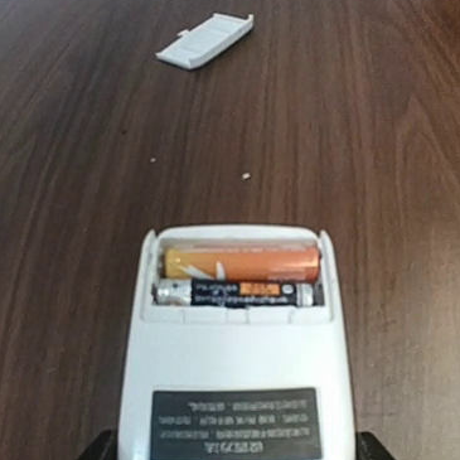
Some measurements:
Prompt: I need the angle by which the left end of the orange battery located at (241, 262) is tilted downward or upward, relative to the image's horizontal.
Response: up by 1 degree

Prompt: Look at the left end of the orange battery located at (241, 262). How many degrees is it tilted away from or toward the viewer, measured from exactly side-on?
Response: away by 2 degrees

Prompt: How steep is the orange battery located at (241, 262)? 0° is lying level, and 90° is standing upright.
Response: 9 degrees

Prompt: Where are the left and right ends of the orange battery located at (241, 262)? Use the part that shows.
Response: (164, 261) and (319, 263)

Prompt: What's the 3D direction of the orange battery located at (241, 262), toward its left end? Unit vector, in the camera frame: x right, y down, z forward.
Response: (-1.00, -0.01, 0.07)

